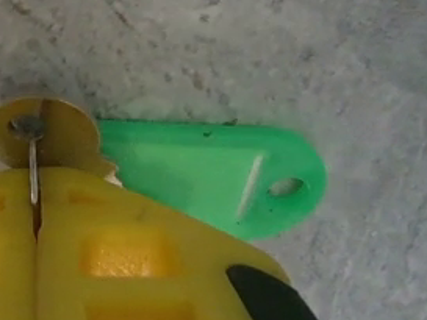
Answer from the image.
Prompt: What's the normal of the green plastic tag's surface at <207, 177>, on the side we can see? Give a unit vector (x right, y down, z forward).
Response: [0.22, 0.66, -0.72]

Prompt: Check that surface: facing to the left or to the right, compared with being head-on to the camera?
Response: right

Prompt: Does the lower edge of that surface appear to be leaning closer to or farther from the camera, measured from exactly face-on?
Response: farther

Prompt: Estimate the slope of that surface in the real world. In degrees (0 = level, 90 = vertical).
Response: 3°

